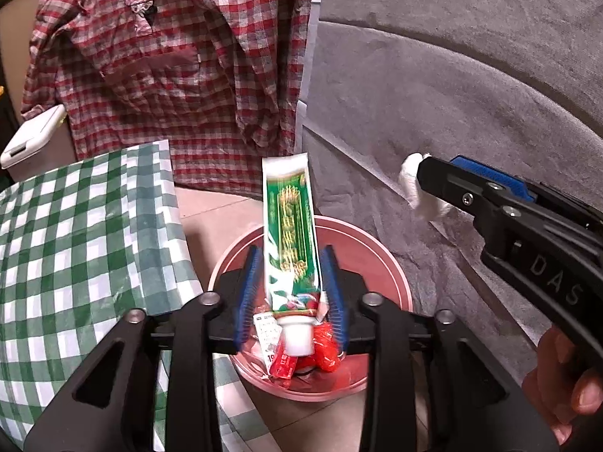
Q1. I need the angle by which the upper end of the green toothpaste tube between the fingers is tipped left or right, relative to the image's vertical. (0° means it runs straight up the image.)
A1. 4 deg left

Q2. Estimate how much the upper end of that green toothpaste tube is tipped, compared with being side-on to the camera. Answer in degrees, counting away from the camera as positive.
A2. 19

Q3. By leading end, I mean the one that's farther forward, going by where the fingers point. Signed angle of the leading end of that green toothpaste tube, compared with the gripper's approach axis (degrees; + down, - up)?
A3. -43

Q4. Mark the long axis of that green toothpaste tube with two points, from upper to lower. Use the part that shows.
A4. (285, 154) and (297, 356)

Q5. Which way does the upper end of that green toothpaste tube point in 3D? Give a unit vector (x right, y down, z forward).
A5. x=-0.08, y=-0.92, z=0.39

